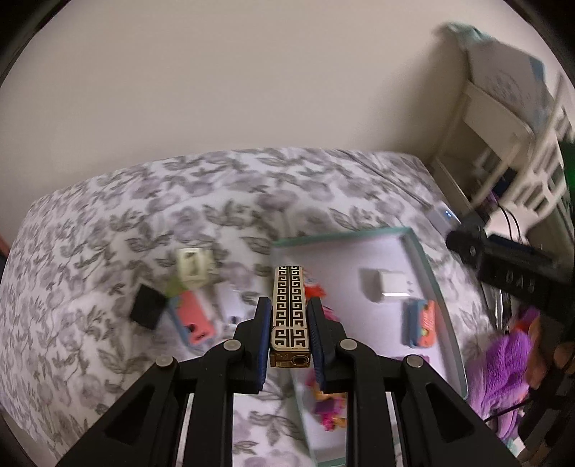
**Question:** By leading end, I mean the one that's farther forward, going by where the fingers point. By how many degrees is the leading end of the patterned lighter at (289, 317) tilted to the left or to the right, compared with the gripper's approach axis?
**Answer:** 0 degrees

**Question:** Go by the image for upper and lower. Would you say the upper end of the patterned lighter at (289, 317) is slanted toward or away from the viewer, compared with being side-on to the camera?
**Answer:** away from the viewer

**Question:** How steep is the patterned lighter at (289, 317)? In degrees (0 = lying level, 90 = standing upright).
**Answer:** 31 degrees

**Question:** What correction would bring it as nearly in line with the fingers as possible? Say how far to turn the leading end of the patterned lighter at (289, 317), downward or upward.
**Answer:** turn it 12 degrees downward

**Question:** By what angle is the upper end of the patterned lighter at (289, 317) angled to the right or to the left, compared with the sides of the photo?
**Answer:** 2 degrees to the left

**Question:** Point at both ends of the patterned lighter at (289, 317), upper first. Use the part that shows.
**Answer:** (288, 265) and (291, 368)

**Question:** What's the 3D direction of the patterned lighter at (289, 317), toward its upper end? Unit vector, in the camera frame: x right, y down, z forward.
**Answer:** [-0.02, -0.41, 0.91]

